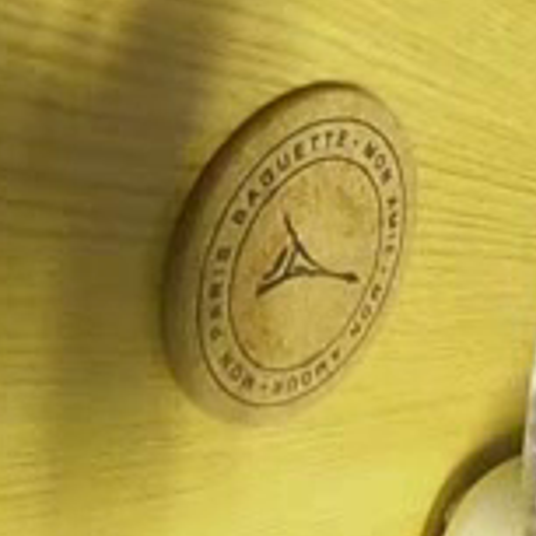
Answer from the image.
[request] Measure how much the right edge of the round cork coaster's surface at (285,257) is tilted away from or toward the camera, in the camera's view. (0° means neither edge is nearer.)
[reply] 48° away.
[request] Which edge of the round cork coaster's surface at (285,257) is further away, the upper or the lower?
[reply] Lower.
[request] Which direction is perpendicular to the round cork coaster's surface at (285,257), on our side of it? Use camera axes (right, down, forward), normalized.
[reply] [0.73, 0.18, -0.66]
